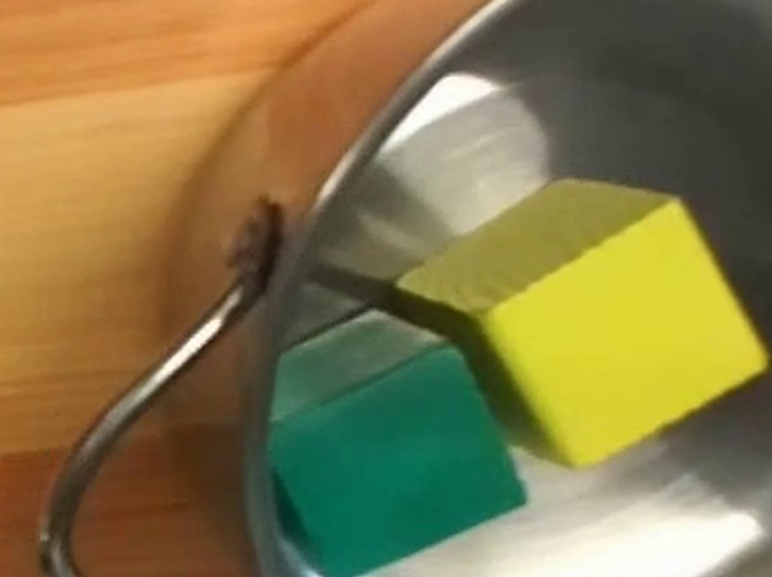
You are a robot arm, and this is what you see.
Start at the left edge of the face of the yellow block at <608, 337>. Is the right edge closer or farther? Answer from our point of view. Farther.
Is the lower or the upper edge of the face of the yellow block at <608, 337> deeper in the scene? Lower.
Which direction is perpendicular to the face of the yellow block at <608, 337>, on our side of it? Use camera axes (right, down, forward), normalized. [0.35, 0.23, -0.91]
